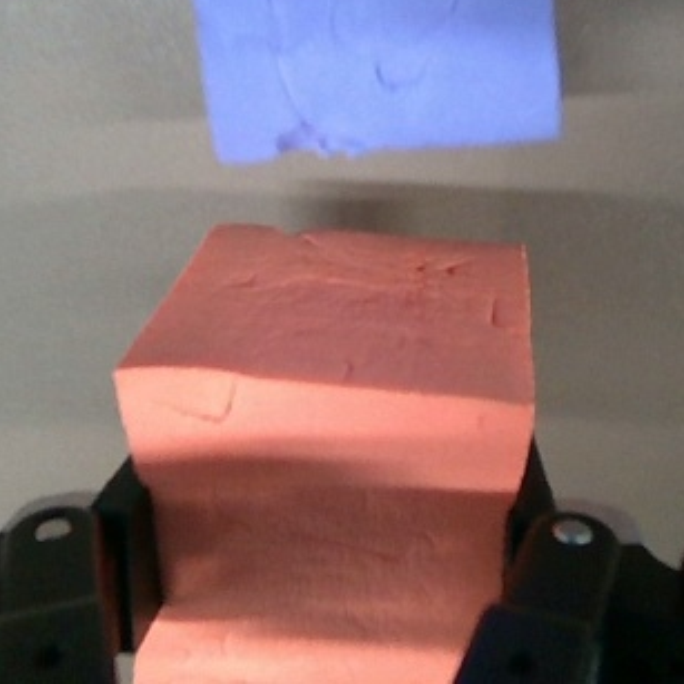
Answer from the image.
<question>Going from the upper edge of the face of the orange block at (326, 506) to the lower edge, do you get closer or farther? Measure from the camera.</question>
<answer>Farther.</answer>
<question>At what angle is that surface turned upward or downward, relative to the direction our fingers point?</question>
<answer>13° downward.</answer>
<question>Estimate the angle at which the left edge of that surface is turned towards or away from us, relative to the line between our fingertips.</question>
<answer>3° away from us.</answer>
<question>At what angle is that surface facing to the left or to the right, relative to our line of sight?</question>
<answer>9° to the left.</answer>
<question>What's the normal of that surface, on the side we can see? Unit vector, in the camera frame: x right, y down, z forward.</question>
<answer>(-0.11, 0.50, -0.86)</answer>
